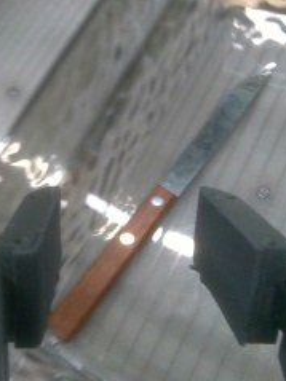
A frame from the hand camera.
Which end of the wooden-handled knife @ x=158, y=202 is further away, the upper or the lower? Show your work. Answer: Ends: lower x=55, y=334; upper x=269, y=61
Axis, upper to lower (right, down, forward): x=-0.59, y=0.74, z=-0.32
Result: Upper
